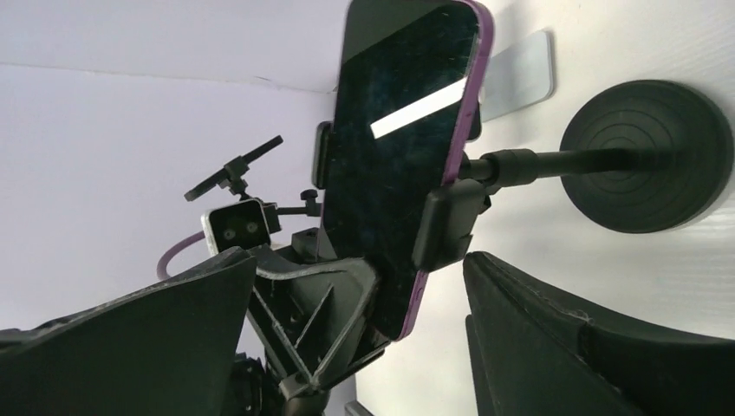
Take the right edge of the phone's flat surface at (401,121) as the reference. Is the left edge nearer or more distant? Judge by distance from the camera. More distant.
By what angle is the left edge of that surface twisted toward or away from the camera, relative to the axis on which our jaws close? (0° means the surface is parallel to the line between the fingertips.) Away by 51 deg.
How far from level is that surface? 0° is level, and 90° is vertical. 16 deg.
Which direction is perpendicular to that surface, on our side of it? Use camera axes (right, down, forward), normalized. [-0.76, 0.11, -0.63]
